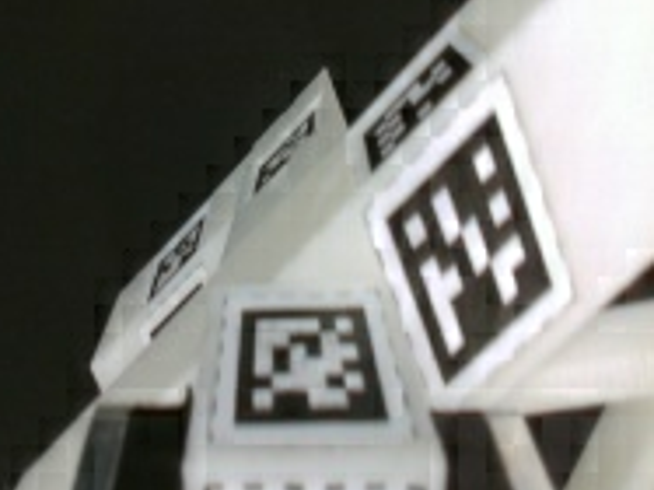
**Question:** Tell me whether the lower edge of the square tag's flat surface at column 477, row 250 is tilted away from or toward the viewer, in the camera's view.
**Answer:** Away

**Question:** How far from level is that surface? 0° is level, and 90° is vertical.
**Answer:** 2 degrees

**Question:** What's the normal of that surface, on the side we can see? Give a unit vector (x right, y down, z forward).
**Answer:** (0.04, 0.29, -0.95)

